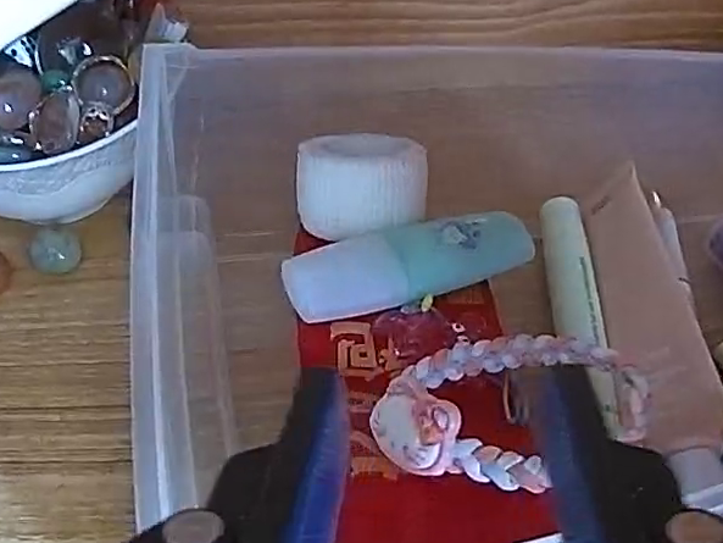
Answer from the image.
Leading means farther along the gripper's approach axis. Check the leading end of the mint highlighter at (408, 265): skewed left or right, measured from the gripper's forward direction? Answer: Right
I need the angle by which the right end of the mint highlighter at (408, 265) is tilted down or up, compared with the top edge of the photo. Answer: 15° up
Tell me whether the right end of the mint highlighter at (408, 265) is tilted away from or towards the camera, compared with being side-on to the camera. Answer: Away from the camera
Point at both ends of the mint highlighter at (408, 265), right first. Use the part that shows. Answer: (531, 232) and (285, 297)
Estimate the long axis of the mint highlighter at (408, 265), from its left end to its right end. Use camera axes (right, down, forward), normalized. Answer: x=0.89, y=-0.23, z=0.40
